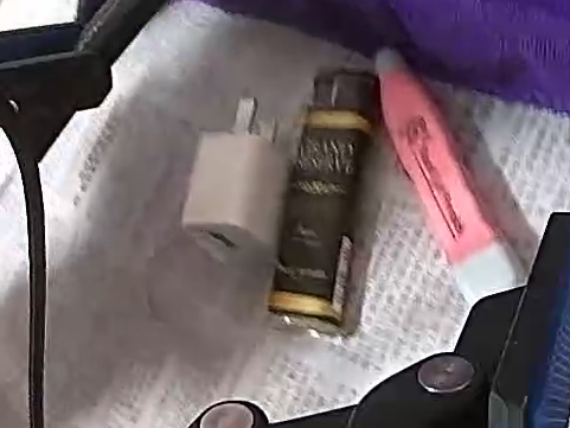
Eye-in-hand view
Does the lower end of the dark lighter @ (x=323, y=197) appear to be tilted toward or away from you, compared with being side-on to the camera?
Toward.
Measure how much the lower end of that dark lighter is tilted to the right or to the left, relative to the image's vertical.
Left by 10 deg.
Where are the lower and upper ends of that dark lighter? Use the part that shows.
(x=305, y=329) and (x=349, y=67)
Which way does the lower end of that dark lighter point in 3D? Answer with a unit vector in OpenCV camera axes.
[-0.20, 0.94, -0.26]
